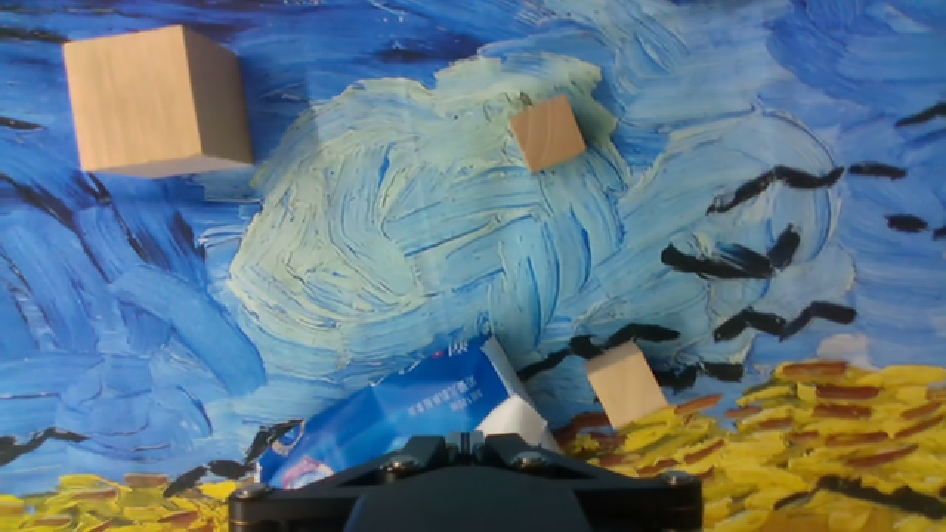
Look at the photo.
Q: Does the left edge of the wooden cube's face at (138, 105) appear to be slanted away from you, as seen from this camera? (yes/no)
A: Yes
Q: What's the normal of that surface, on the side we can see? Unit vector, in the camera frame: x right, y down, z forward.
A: [-0.08, 0.08, -0.99]
